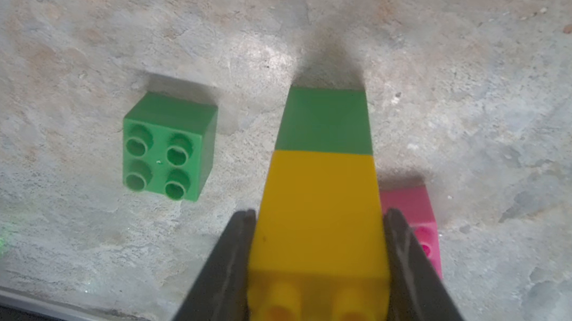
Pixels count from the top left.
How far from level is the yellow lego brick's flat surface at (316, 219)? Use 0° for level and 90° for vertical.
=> 88 deg
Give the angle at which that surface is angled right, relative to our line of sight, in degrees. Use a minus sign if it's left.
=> 3
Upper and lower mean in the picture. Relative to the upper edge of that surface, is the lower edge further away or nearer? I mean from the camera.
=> nearer
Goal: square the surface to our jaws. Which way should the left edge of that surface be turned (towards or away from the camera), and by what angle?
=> turn it 2 deg away from the camera
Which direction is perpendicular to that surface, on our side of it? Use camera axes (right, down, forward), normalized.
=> (0.00, -0.79, -0.61)
